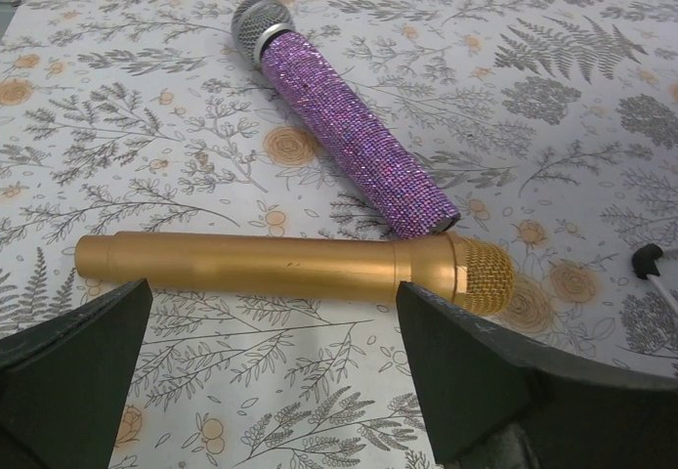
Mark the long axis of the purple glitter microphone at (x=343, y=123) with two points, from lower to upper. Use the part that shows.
(x=437, y=236) and (x=241, y=3)
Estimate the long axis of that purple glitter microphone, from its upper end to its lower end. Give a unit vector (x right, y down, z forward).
(0.55, 0.77, -0.32)
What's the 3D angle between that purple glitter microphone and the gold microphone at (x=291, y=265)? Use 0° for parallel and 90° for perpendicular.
56 deg.
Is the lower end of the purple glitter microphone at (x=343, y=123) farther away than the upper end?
No.
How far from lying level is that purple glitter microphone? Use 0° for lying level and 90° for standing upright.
3 deg.
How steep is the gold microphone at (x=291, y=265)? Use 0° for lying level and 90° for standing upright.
5 deg.
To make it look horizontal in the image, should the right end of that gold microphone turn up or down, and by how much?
Turn it up by 3 deg.
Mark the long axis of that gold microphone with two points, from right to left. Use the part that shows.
(x=514, y=274) and (x=74, y=255)
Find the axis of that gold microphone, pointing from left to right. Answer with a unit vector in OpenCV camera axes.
(1.00, 0.04, 0.07)
